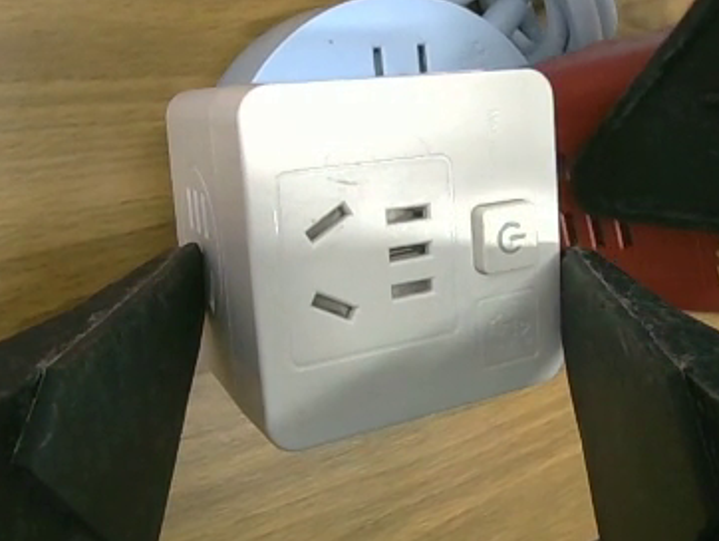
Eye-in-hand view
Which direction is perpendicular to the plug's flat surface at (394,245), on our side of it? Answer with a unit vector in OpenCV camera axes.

(0.36, 0.15, -0.92)

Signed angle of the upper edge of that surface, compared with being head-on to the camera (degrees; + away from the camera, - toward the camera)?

-8

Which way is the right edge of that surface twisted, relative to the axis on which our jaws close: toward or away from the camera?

Away.

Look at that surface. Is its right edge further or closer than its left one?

Further.

